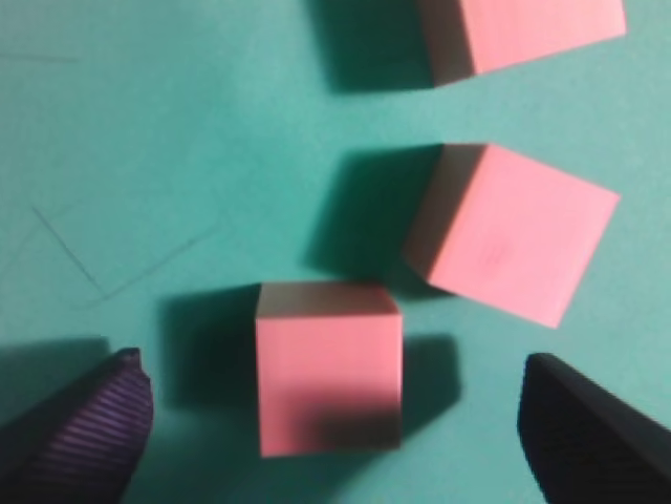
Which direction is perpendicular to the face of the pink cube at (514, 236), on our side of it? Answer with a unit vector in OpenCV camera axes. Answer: (0.04, 0.20, -0.98)
